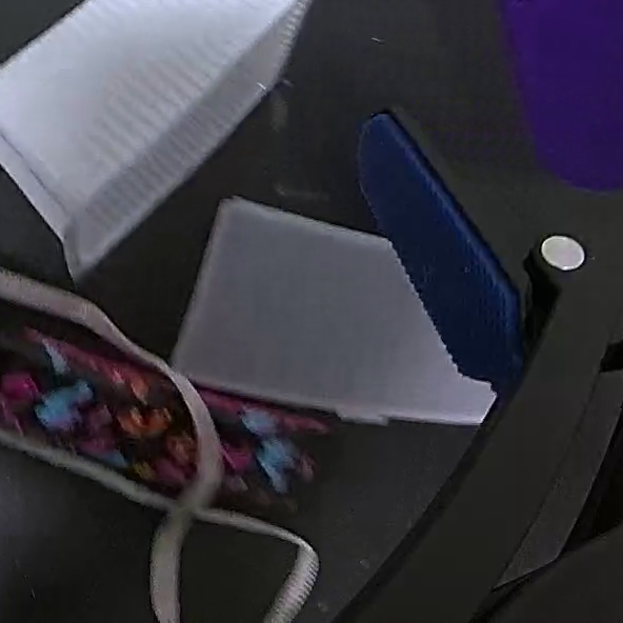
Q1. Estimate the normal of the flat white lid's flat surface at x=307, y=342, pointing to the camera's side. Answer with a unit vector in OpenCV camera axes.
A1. [0.43, -0.02, -0.90]

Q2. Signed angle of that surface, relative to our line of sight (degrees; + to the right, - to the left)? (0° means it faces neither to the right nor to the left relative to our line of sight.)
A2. 25

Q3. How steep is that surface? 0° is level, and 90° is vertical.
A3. 2°.

